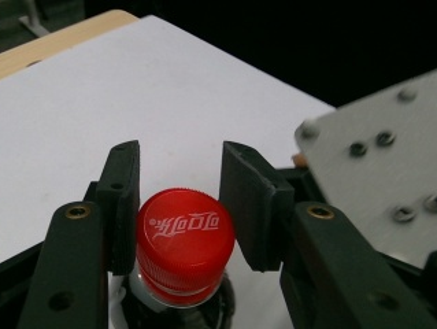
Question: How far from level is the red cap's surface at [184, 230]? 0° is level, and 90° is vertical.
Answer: 7°

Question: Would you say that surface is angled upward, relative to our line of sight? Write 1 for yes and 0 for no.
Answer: 1

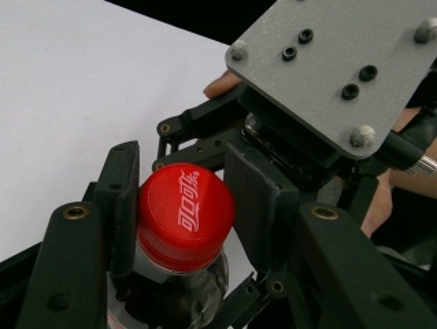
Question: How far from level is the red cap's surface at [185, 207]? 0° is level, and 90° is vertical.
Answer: 3°

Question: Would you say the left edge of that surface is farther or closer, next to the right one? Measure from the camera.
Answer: closer

